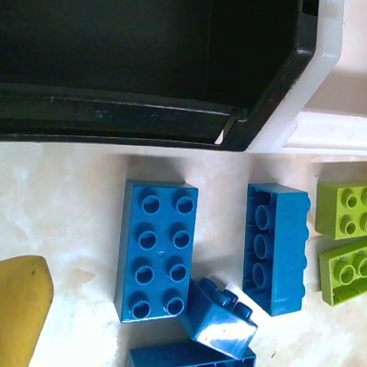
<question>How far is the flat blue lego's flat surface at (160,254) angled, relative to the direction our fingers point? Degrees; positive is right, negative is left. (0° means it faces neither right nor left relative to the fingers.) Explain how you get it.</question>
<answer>Normal (right, down, forward): x=0.31, y=0.12, z=-0.94
Fingers: x=0.13, y=-0.53, z=0.84
Result: 29</answer>
